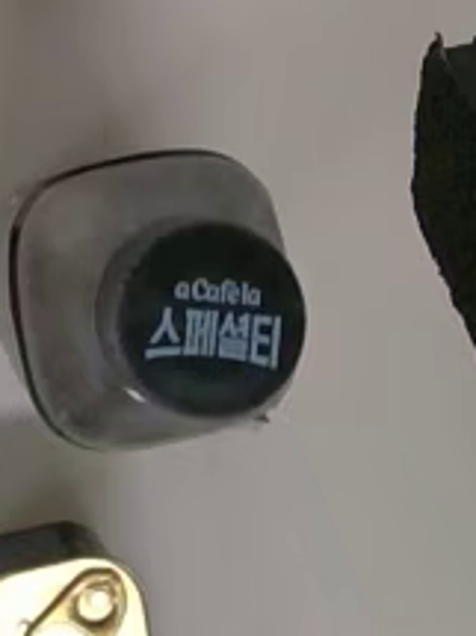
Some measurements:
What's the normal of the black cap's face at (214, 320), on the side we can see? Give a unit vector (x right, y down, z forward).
(0.28, 0.11, -0.95)
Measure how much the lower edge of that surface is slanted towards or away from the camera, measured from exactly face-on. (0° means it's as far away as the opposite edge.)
6 degrees away
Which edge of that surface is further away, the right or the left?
right
